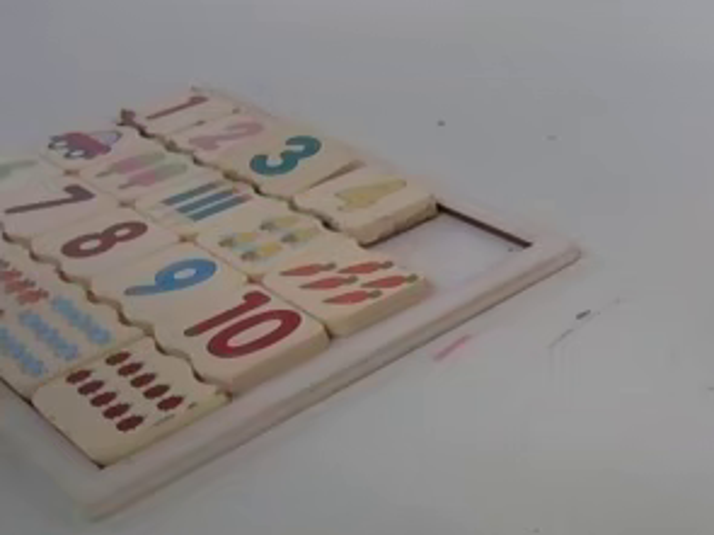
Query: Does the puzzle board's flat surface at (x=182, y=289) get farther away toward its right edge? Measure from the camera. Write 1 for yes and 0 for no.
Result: 0
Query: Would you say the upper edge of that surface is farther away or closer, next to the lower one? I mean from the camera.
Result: Farther away.
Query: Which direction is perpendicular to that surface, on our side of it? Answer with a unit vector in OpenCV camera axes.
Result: (-0.27, -0.86, -0.44)
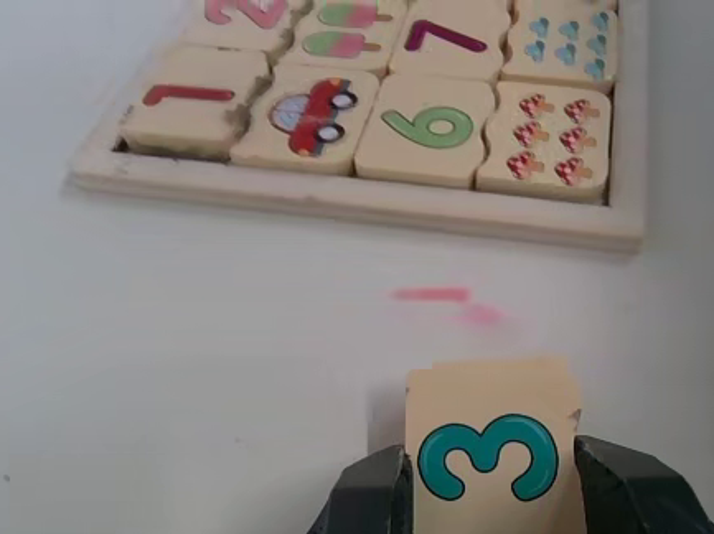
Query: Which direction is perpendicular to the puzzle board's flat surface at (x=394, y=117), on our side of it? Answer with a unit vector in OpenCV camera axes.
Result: (-0.09, -0.66, -0.75)
